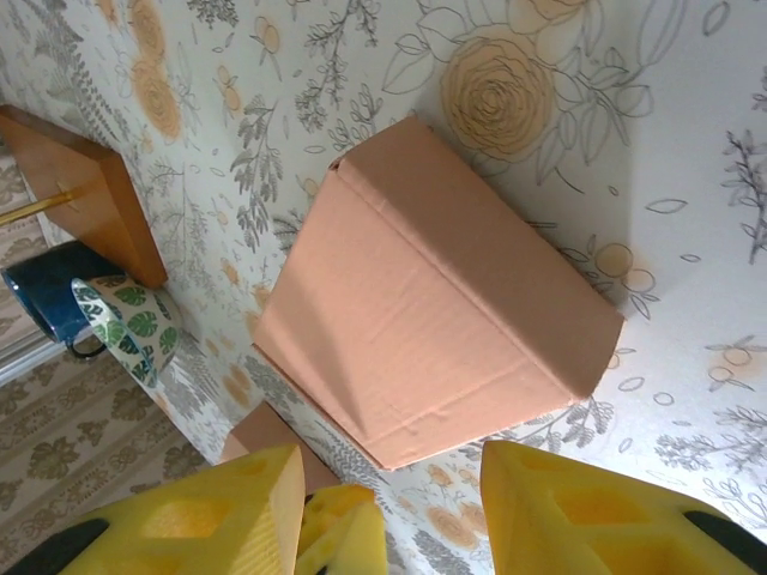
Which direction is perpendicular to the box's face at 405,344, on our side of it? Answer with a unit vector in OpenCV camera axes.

x=-0.57, y=0.56, z=-0.61

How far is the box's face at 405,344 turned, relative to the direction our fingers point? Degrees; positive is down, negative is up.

17

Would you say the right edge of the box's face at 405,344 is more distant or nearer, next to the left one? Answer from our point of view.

Nearer

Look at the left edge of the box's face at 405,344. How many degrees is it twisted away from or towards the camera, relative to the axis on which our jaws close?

Away from the camera by 35°

